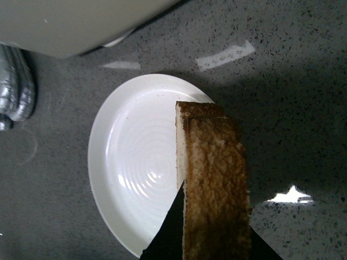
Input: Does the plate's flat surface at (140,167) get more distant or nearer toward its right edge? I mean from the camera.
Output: nearer
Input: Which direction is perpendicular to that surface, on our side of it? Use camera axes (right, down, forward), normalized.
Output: (-0.53, 0.03, -0.85)
